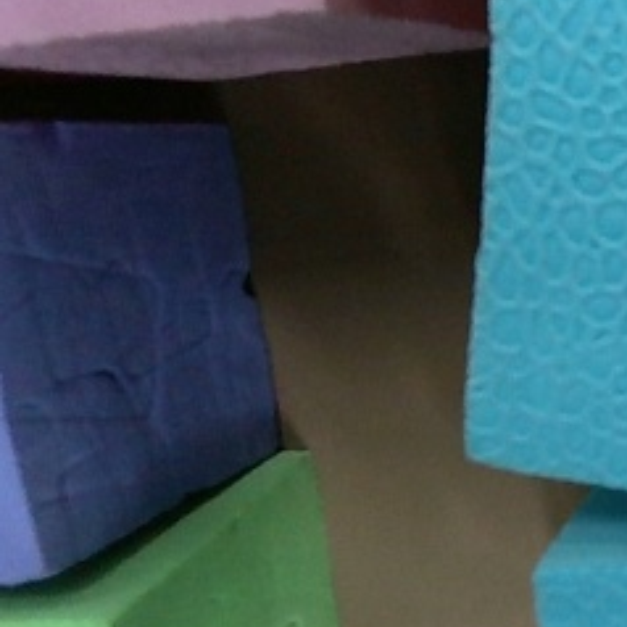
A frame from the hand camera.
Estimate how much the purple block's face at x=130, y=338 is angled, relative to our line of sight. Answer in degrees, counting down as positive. -3
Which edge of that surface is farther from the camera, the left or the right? Right
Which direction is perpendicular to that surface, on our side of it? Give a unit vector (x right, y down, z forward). (0.87, -0.04, -0.49)
